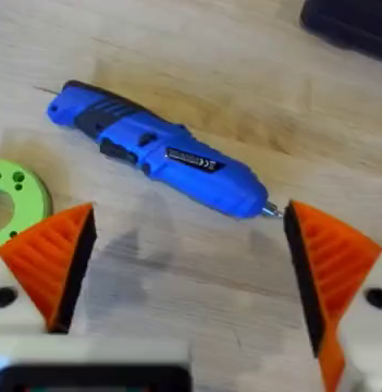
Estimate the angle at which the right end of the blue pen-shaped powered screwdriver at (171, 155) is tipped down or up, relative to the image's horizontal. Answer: Down by 30 deg.
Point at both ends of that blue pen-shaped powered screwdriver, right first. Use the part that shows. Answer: (280, 217) and (57, 90)
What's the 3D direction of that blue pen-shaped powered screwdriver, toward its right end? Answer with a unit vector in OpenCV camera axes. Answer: [0.87, 0.50, -0.03]
